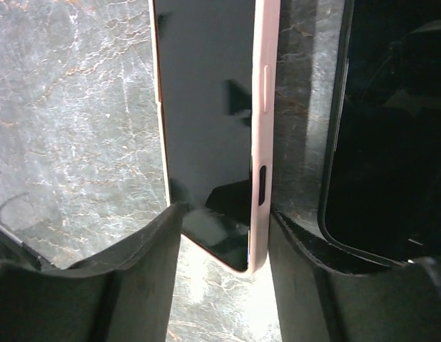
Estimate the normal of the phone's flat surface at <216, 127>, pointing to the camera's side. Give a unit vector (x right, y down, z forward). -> [-0.73, 0.22, -0.64]
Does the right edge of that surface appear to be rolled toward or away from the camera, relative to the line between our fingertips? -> toward the camera
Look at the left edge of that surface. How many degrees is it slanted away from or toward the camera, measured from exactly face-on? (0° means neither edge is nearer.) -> away from the camera by 48°
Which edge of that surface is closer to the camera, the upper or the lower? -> the upper edge
